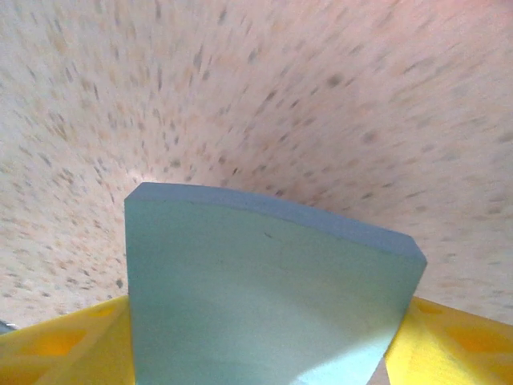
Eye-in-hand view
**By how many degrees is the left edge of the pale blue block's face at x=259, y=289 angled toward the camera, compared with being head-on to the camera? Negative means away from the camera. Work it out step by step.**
Normal (right, down, forward): [-0.06, 0.31, -0.95]
Result: -4

